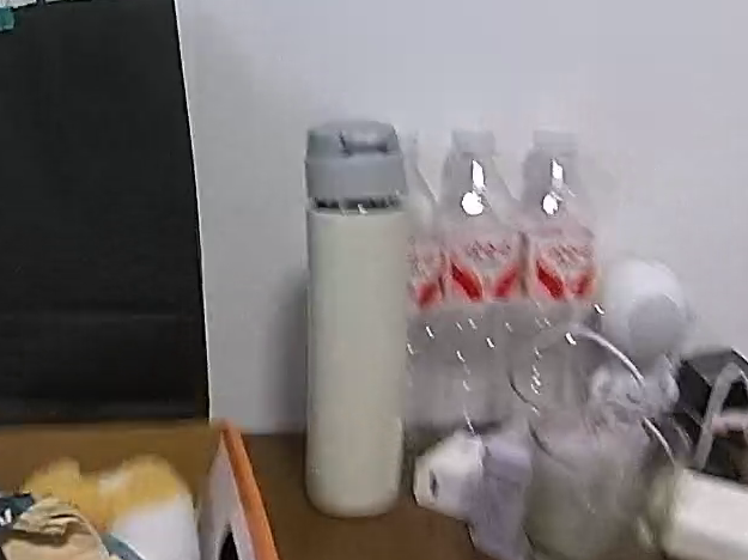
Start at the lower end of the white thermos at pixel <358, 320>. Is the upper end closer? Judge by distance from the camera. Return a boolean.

True

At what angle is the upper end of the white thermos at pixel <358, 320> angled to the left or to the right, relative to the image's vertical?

0°

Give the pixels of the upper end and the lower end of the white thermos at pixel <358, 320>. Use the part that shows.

<351, 121> and <349, 518>

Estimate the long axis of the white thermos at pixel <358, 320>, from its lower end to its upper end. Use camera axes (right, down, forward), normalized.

x=0.00, y=-0.97, z=-0.22

